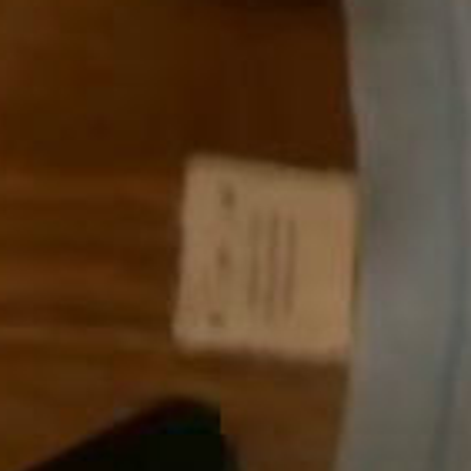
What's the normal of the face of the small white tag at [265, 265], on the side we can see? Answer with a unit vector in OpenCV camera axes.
[-0.34, 0.32, -0.88]
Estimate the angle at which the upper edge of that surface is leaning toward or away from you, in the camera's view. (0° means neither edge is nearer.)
22° toward me
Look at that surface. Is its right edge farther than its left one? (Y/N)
N
